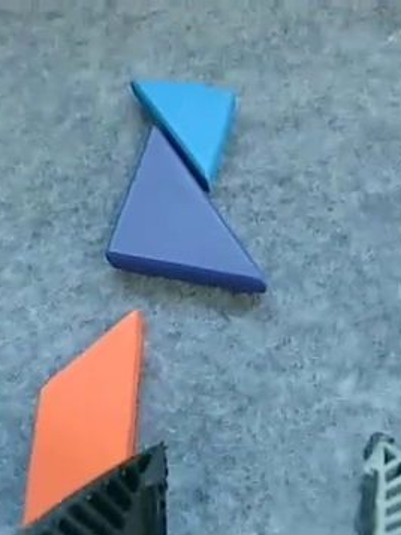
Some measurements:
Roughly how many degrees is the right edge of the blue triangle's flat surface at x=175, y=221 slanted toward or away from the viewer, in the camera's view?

13 degrees toward

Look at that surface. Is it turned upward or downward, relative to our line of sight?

Up

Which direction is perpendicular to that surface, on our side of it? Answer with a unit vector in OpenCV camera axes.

(-0.15, -0.50, -0.85)

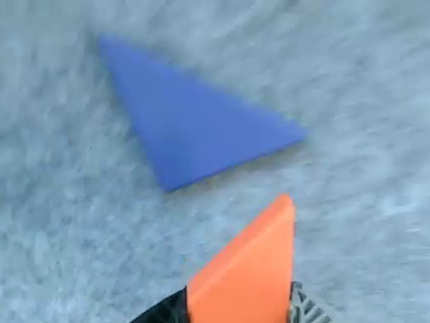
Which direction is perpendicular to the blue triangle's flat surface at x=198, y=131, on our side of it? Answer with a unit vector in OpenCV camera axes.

(-0.07, 0.29, -0.96)

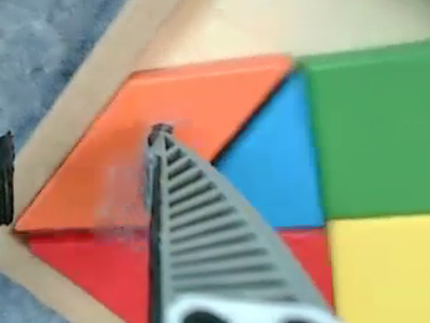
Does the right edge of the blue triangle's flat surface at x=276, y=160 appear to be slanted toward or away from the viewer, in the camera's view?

Away

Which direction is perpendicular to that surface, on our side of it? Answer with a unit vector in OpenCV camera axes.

(0.07, 0.34, -0.94)

